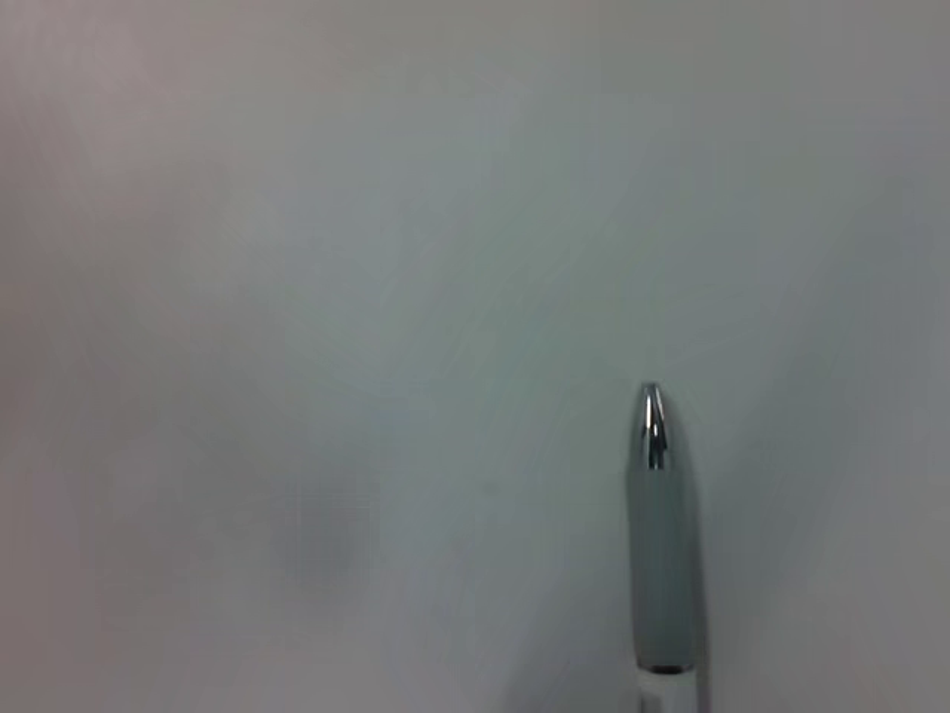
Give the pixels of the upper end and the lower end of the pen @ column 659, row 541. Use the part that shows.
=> column 648, row 383 and column 671, row 712
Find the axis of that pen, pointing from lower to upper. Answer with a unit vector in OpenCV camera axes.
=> (-0.06, -1.00, 0.05)
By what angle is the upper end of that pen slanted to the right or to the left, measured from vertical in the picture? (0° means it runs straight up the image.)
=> 4° left
